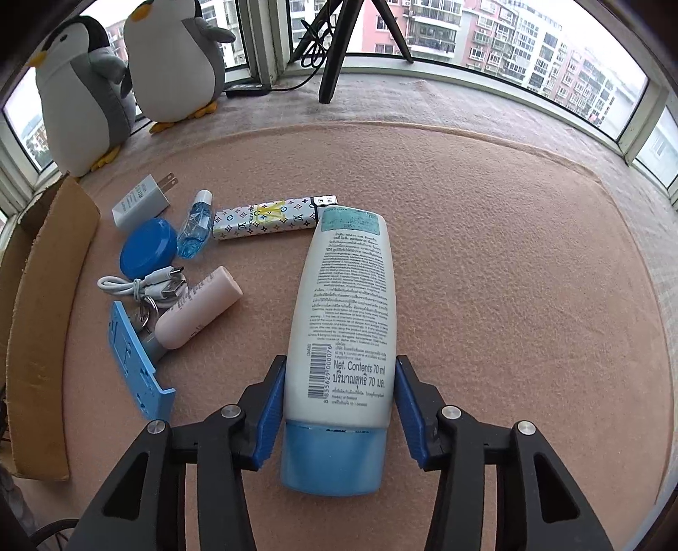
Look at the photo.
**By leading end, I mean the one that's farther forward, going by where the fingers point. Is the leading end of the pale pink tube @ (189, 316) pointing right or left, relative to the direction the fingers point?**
right

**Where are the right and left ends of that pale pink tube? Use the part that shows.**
(232, 277) and (148, 356)

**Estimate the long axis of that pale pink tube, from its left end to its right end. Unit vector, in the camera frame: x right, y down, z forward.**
x=0.77, y=-0.61, z=0.18

